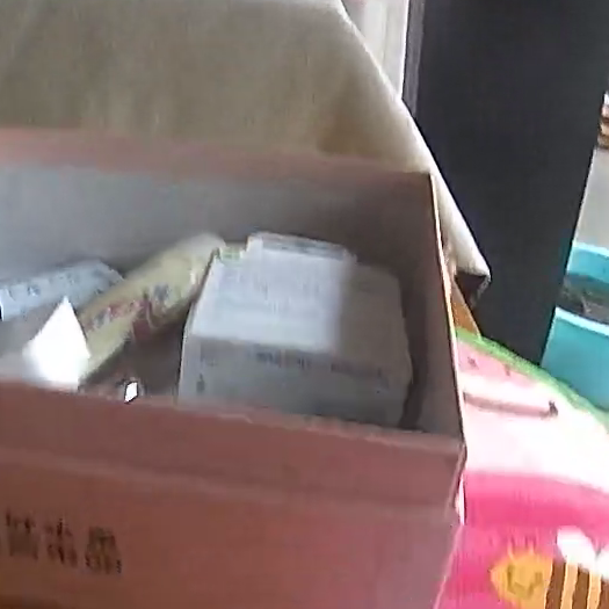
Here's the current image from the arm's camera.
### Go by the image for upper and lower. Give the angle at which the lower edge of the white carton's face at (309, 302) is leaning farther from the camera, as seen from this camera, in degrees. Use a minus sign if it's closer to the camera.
-62

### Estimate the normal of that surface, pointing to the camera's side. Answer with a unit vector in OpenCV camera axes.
[0.14, -0.87, -0.47]

